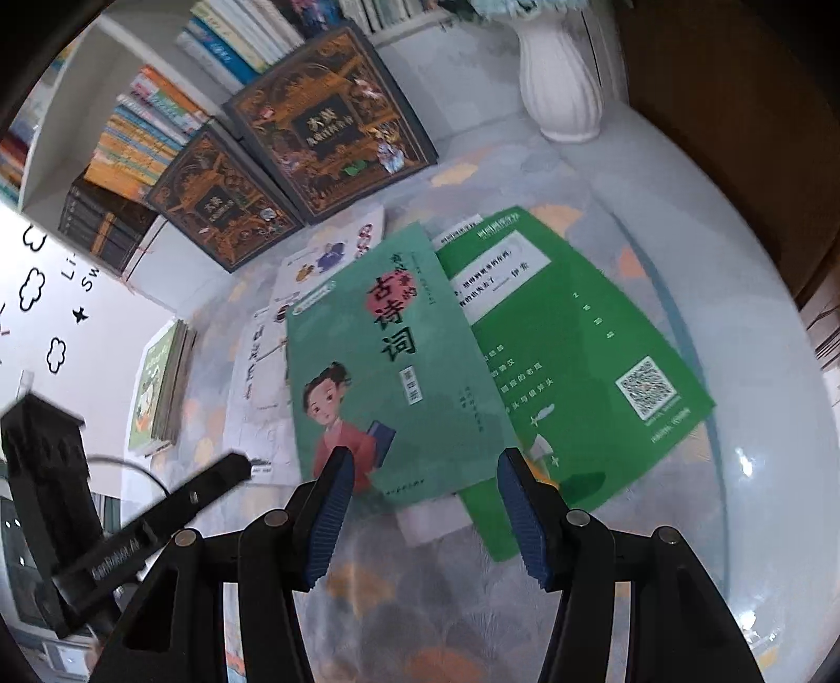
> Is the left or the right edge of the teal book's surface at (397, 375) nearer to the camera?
right
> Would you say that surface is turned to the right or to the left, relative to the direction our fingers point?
left
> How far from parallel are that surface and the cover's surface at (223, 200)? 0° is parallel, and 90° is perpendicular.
87°
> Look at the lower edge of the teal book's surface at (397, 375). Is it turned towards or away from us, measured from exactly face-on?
towards
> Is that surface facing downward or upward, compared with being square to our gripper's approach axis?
up
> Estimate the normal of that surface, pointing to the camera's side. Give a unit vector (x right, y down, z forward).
(-0.45, -0.43, -0.79)
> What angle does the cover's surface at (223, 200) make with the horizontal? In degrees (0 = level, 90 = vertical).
87°
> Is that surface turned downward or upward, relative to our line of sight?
down
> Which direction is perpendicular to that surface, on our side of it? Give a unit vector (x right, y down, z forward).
(0.00, 0.85, -0.52)
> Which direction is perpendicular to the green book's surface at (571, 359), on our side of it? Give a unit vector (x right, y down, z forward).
(-0.46, -0.44, -0.77)
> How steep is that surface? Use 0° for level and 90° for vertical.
1°
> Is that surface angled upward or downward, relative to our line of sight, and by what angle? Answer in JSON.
{"direction": "up", "degrees": 24}
